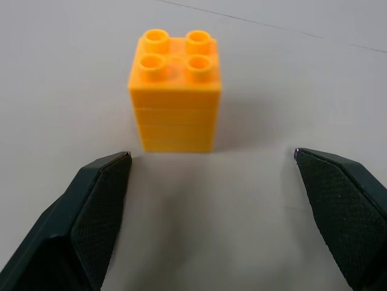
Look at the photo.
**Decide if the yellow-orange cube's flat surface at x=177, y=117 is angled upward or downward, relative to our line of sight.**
down

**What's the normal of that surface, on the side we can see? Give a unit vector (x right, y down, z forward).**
x=-0.02, y=0.80, z=-0.59

